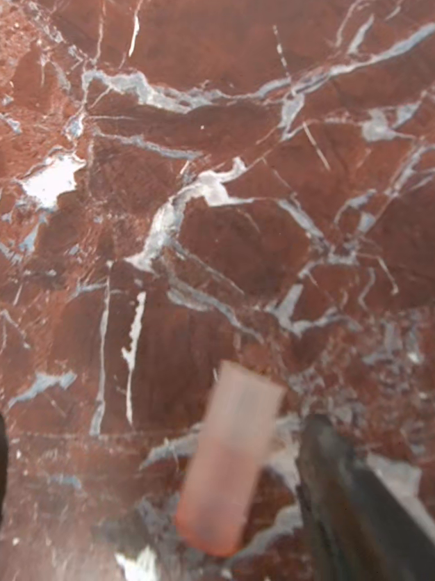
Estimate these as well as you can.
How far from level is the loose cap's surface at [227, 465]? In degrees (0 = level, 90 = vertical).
2 deg
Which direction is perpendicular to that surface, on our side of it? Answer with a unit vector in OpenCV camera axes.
(-0.10, -0.03, -0.99)
